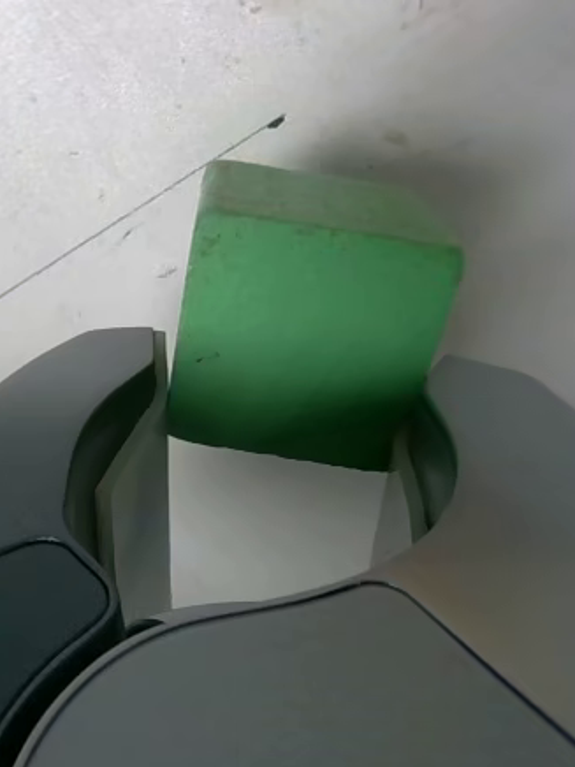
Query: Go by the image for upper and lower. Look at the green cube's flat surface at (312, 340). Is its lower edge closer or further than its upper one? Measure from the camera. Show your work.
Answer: Normal (right, down, forward): x=0.04, y=0.37, z=-0.93
Result: Further
